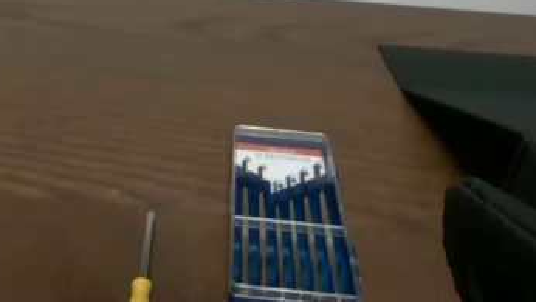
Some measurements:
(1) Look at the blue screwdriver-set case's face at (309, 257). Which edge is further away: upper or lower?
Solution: the upper edge
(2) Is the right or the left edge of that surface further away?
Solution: the right edge
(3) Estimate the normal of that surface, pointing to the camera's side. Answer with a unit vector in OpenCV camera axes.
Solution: [0.12, -0.79, -0.59]
